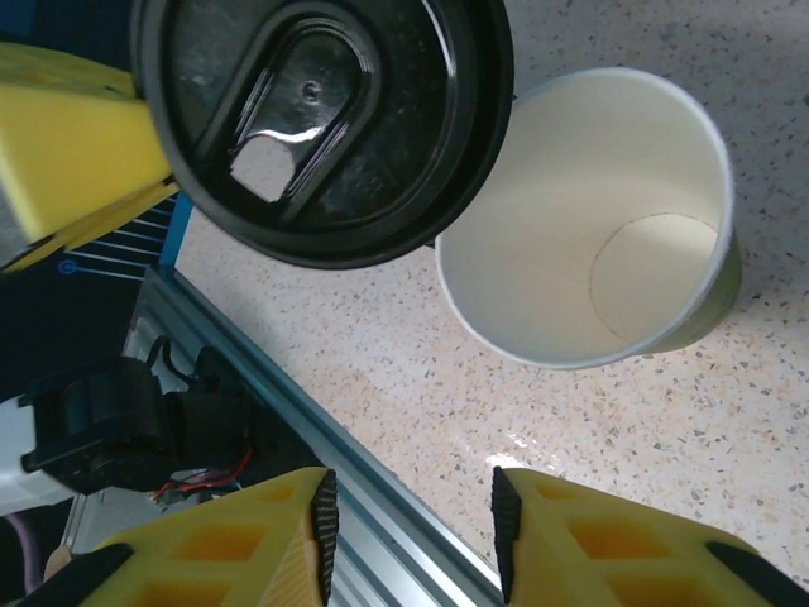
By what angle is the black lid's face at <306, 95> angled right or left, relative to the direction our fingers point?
left by 6 deg
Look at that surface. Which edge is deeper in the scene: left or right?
the left edge
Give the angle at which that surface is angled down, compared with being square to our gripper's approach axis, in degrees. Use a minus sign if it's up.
-2
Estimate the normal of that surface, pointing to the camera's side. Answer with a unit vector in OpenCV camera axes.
(-0.11, 0.40, -0.91)
